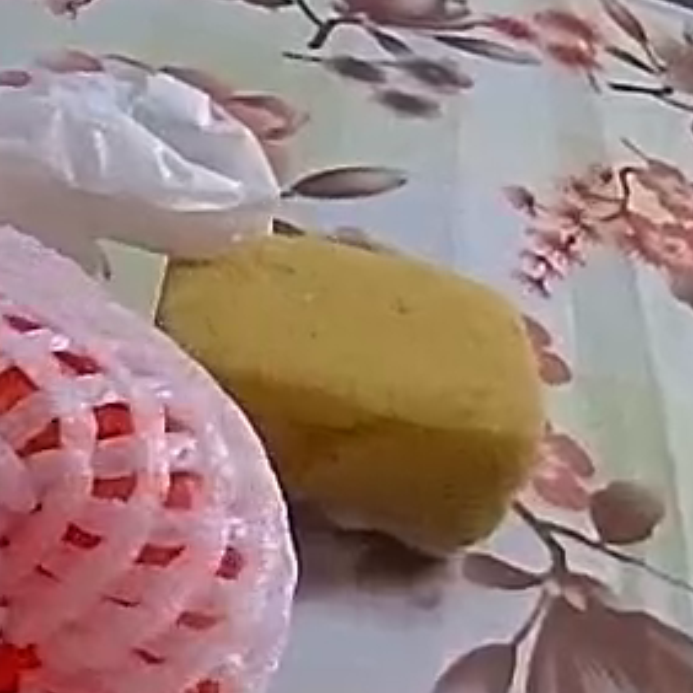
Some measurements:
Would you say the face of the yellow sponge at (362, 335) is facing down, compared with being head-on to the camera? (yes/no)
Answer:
no
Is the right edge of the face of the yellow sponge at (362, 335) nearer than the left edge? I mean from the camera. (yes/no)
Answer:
no
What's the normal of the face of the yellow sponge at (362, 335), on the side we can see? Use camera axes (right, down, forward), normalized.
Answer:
(0.27, -0.78, -0.56)
